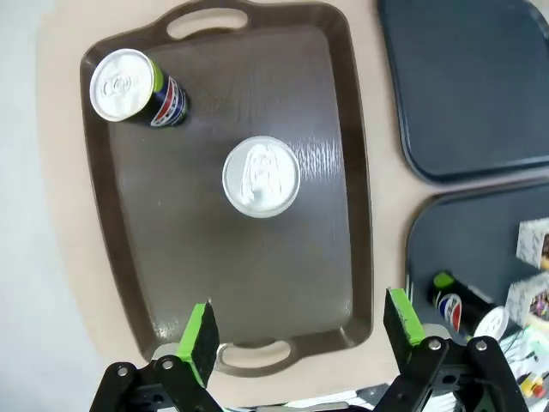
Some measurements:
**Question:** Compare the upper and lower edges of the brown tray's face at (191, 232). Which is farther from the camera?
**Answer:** lower

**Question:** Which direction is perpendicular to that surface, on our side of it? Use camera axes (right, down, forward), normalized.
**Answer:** (0.06, 0.20, -0.98)

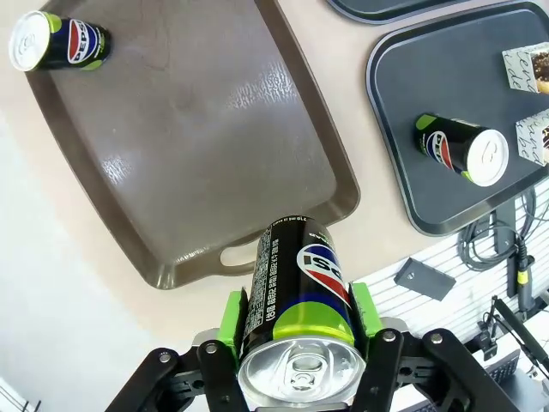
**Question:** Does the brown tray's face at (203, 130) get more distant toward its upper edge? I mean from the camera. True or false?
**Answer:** false

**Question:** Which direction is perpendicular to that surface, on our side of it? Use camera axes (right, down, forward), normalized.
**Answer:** (0.04, 0.40, -0.92)

